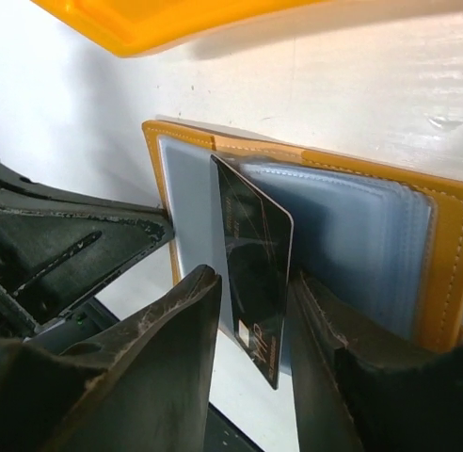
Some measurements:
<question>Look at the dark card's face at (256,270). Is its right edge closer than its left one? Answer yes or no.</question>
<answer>Yes.</answer>
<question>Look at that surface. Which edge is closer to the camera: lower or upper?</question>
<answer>The upper edge.</answer>
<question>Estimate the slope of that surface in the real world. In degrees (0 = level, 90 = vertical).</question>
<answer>8°.</answer>
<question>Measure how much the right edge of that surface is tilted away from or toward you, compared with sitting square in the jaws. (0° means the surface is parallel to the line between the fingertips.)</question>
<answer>Toward me by 53°.</answer>
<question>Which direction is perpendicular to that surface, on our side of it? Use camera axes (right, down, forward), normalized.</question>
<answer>x=-0.83, y=0.23, z=-0.50</answer>
